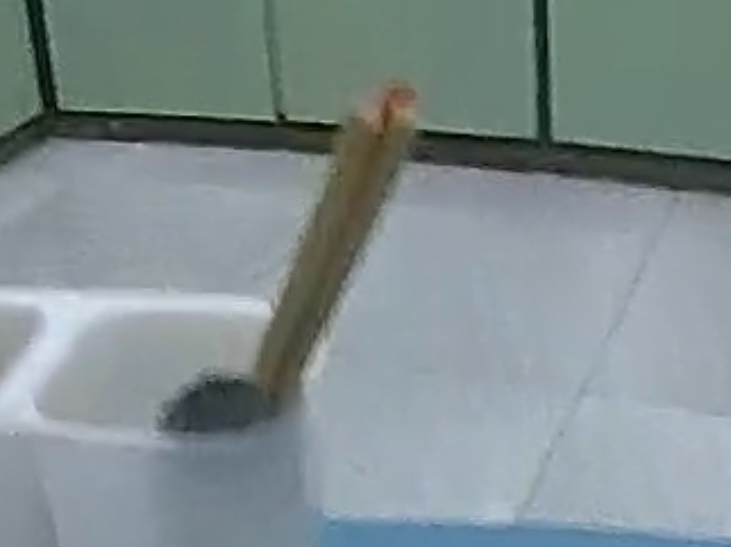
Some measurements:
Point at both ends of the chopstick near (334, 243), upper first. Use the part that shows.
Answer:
(404, 83) and (263, 402)
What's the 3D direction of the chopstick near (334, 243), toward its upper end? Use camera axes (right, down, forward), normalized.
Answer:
[0.33, -0.69, -0.64]
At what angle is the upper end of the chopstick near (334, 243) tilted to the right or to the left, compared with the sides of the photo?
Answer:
Right by 24°
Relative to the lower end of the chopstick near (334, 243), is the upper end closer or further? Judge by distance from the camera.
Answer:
Closer
